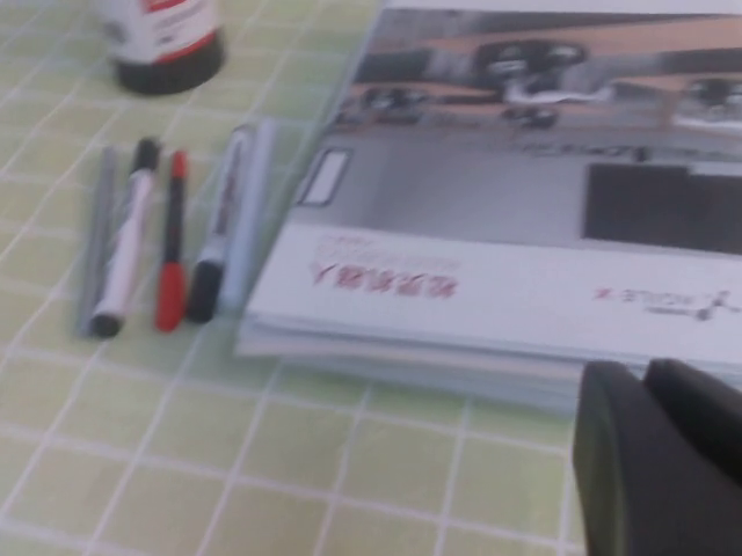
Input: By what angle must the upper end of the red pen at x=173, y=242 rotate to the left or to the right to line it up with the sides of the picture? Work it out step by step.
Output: Ends: upper x=178, y=150; lower x=169, y=332
Result: Turn it left by 3°.
